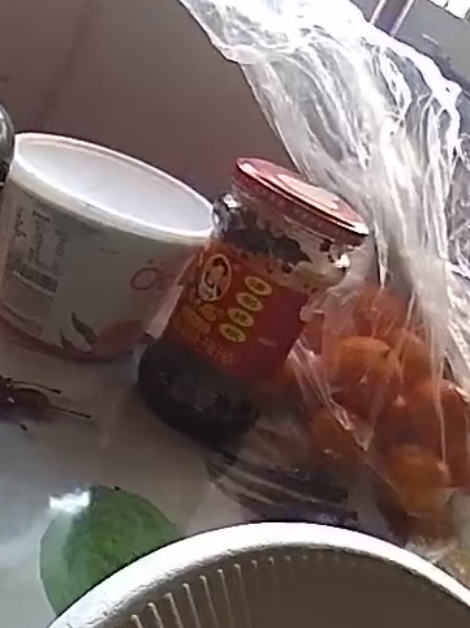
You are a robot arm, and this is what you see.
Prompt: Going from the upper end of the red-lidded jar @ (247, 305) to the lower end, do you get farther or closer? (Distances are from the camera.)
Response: Farther

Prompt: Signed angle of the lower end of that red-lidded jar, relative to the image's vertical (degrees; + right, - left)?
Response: -27

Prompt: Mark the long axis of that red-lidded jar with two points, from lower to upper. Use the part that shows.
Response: (183, 431) and (310, 180)

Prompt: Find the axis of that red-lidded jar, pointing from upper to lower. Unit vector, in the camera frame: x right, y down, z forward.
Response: [-0.43, 0.83, 0.35]

